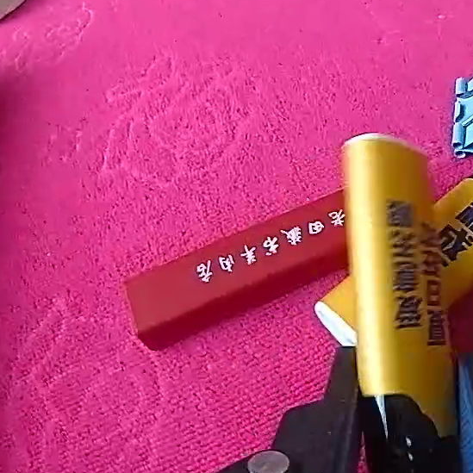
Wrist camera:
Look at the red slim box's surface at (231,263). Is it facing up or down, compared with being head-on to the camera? up
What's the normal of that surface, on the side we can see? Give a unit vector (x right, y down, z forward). (-0.20, -0.50, -0.85)
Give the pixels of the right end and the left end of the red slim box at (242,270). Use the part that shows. (355,222) and (130,320)
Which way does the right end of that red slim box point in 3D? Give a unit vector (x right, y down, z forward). (0.92, -0.39, 0.01)
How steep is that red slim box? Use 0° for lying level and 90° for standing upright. 0°
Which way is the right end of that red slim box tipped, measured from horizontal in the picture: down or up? up
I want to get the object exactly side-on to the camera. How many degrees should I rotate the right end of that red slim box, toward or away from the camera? 0°
